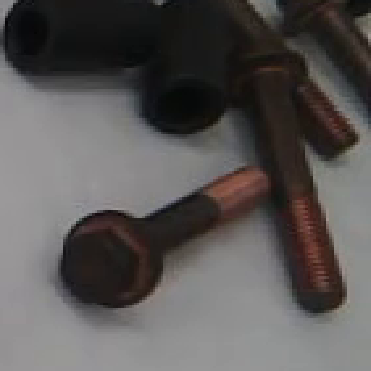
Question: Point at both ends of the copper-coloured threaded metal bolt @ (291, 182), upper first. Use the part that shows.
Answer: (257, 52) and (324, 312)

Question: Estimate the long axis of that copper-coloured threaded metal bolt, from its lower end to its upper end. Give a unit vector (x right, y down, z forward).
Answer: x=-0.17, y=-0.82, z=0.55

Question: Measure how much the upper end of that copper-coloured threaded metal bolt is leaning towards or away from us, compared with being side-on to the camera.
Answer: away from us by 33°

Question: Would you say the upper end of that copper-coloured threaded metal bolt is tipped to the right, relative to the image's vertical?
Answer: no

